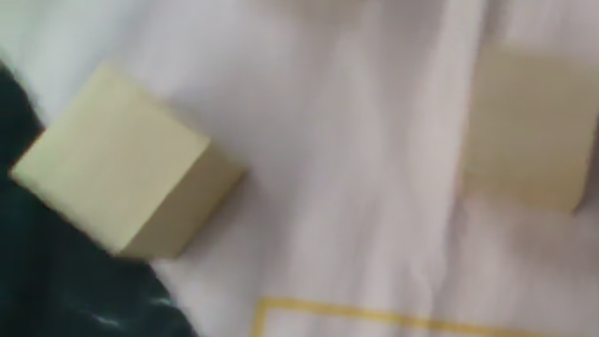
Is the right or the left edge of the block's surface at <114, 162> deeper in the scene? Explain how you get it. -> Normal (right, down, forward): (-0.26, -0.20, -0.95)
Result: the left edge
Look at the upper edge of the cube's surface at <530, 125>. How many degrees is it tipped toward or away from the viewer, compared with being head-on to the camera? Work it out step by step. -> Normal (right, down, forward): (-0.25, -0.18, -0.95)
Result: 14° away from the viewer
